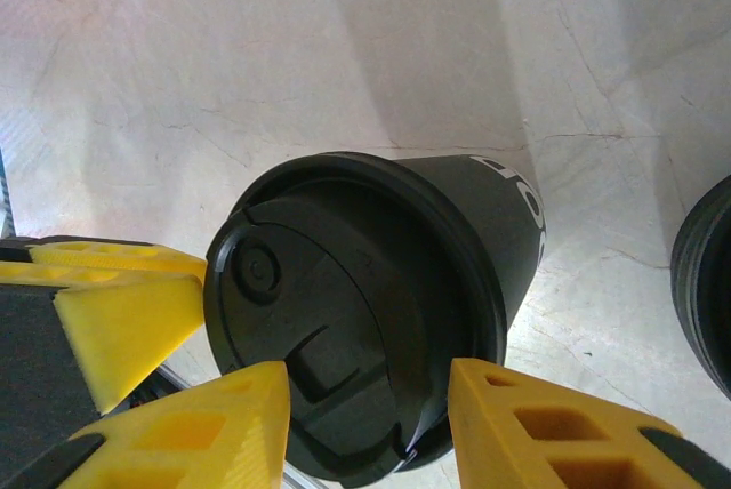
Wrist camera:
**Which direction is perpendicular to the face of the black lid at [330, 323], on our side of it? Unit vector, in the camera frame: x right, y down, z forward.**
[-0.54, 0.19, -0.82]

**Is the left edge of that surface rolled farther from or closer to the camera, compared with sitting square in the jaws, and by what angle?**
33° farther

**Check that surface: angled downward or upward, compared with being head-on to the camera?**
Down

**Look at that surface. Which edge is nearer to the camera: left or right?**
Right

